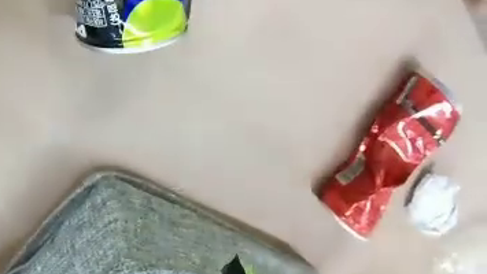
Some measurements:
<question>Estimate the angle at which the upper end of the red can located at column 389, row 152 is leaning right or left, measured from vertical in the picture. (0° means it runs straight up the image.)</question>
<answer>Right by 37°.</answer>
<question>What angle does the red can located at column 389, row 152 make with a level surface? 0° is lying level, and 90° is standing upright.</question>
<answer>2°.</answer>
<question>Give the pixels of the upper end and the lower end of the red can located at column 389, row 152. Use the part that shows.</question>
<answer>column 438, row 83 and column 336, row 218</answer>
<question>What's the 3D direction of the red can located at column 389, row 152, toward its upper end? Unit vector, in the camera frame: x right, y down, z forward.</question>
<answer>(0.61, -0.78, -0.15)</answer>
